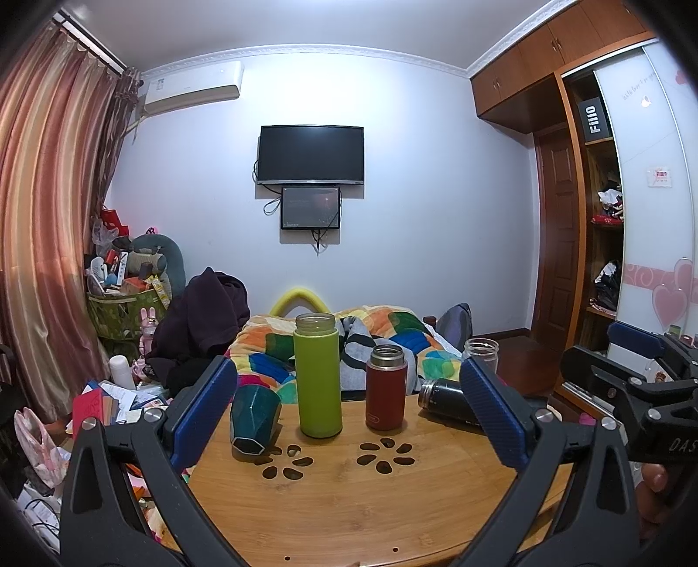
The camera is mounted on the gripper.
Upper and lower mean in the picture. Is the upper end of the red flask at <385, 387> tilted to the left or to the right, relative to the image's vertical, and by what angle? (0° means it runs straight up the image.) to the right by 5°
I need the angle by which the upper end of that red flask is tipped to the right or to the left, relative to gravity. to the right by 1°
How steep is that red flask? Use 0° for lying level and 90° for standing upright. 86°
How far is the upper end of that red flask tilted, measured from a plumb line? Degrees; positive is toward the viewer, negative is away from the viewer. -4
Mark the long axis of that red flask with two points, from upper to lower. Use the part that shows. <388, 343> and <381, 431>
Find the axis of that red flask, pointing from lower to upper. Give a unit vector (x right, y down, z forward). (0.03, -1.00, -0.03)
